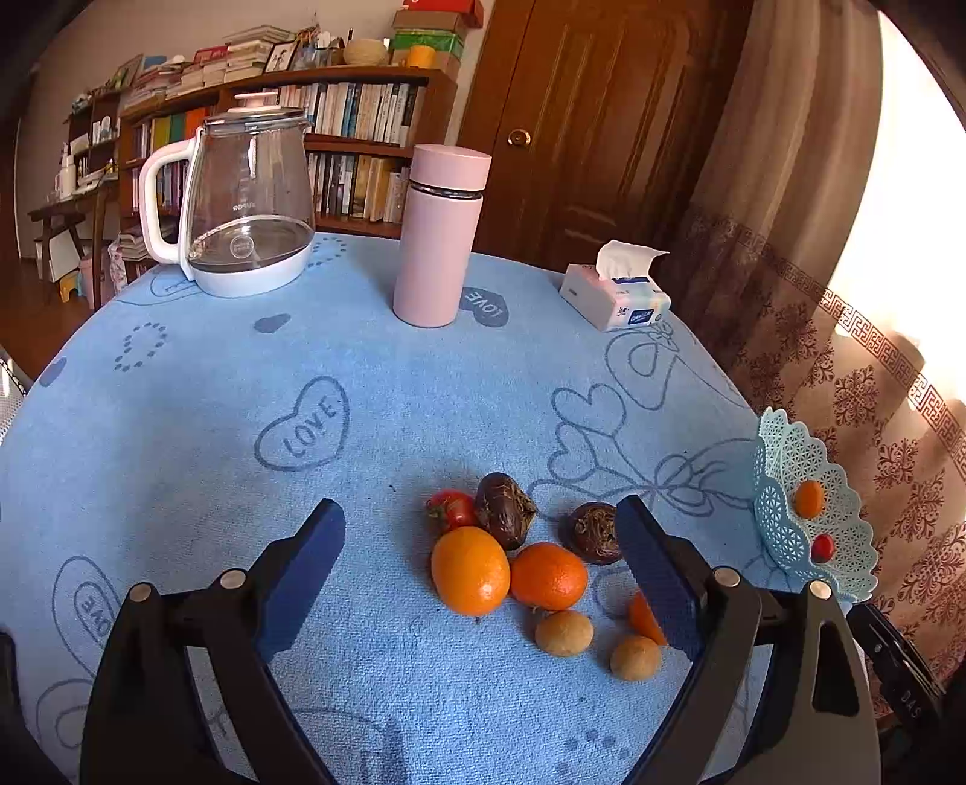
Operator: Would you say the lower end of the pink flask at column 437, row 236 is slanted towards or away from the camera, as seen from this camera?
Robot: away from the camera
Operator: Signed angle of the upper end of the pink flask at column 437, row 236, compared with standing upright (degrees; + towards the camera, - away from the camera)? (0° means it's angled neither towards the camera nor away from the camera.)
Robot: 0
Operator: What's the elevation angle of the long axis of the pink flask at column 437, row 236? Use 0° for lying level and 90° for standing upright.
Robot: 89°
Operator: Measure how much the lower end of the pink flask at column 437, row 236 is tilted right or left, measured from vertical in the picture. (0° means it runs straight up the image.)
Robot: left by 10°
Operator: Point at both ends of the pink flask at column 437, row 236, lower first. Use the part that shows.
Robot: column 422, row 327 and column 455, row 146
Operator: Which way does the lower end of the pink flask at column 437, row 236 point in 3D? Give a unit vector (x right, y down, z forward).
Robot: [-0.22, 0.72, 0.66]
